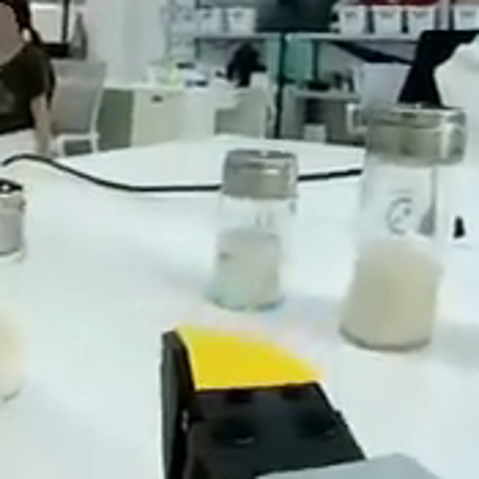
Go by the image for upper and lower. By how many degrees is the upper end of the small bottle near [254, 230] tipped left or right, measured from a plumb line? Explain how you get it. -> Ends: upper [262, 150]; lower [243, 310]
Axis, lower to upper (right, down, forward): (0.10, -0.97, -0.23)
Up: (0.08, -0.96, -0.28)
Result: right by 1°
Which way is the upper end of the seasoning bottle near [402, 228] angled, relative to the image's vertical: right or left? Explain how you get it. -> Ends: upper [419, 107]; lower [374, 347]
Result: right
